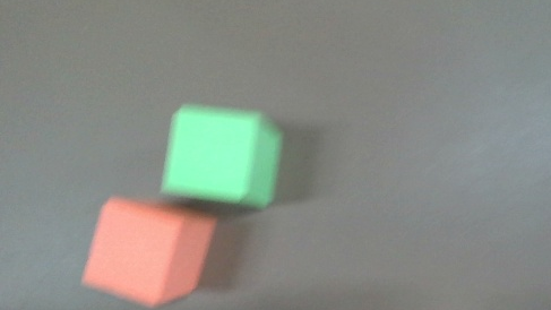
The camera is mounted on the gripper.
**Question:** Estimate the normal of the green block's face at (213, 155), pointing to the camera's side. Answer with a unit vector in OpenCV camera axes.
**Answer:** x=-0.28, y=-0.20, z=-0.94

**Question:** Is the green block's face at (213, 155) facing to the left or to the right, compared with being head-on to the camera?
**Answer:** To the left.

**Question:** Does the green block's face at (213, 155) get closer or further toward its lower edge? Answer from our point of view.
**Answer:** Closer.

